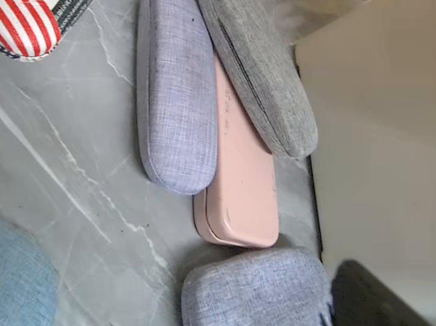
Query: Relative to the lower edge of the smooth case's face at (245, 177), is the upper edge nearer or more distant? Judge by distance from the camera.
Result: More distant.
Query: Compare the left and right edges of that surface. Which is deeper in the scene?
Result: The right edge.
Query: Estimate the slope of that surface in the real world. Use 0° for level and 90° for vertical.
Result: 1 deg.
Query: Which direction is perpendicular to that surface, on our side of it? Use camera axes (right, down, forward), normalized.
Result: (0.76, -0.18, -0.62)
